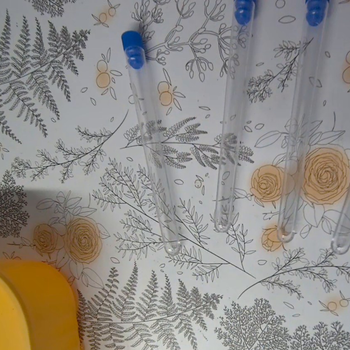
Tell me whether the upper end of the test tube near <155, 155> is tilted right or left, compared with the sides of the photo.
left
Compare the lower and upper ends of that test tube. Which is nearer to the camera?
the lower end
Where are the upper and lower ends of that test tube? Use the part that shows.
<131, 30> and <174, 254>
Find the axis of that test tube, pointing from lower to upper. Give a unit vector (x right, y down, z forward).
x=-0.18, y=-0.97, z=0.19
